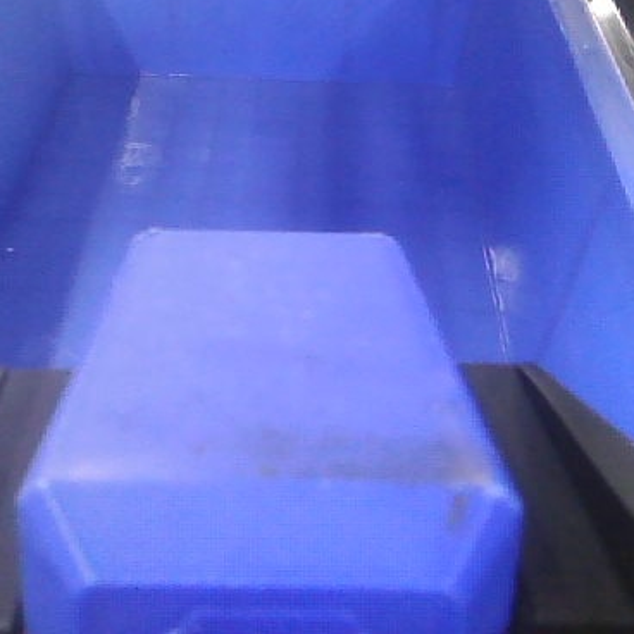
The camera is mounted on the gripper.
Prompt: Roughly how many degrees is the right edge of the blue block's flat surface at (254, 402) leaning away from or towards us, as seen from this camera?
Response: 1° away

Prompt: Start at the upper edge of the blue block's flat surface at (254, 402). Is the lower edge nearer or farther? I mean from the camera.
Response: nearer

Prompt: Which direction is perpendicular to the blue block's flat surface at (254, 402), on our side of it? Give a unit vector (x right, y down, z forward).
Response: (0.05, -0.86, -0.51)

